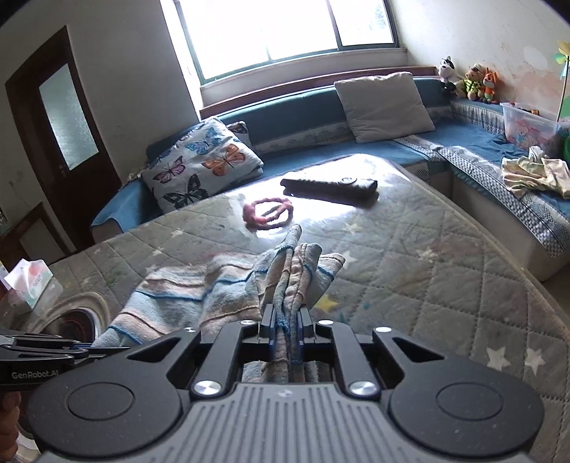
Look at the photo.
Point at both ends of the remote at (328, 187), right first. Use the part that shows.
(377, 191) and (280, 184)

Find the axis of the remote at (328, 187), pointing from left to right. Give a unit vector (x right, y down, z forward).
(0.77, 0.15, -0.62)

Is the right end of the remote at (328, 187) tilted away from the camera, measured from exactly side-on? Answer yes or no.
no

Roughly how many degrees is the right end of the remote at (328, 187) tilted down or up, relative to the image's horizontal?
down by 4 degrees

